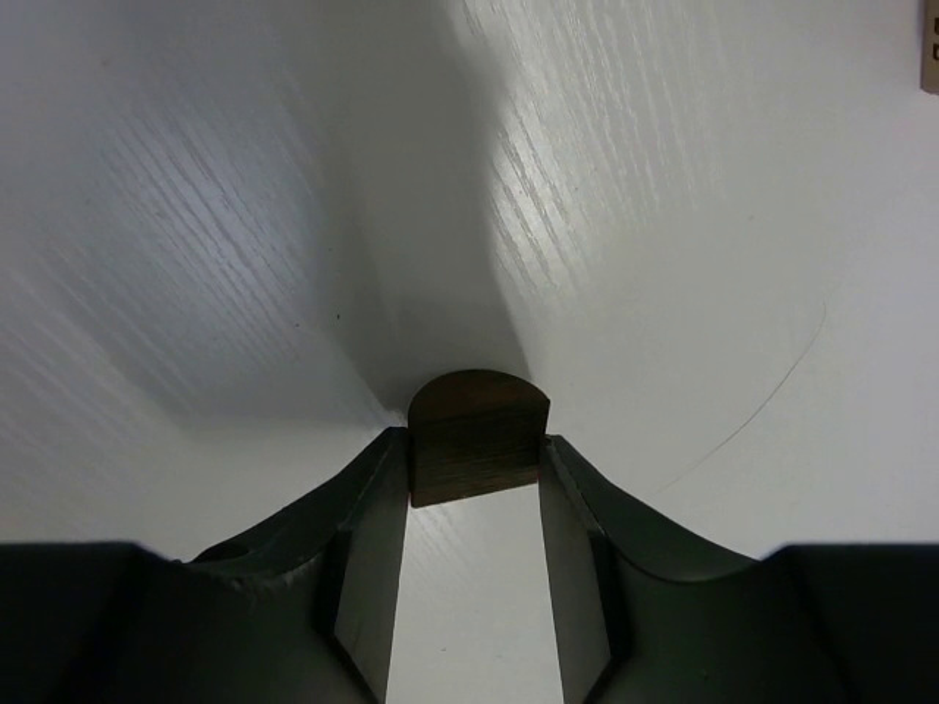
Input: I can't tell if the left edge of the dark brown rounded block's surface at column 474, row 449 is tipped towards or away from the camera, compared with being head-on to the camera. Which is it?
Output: towards
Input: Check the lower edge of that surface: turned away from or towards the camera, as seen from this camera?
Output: away
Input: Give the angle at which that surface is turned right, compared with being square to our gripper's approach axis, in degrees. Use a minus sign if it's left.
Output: 12
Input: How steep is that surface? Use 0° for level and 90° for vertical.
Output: 8°
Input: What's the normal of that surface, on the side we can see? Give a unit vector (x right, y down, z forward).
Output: x=0.19, y=0.45, z=-0.87
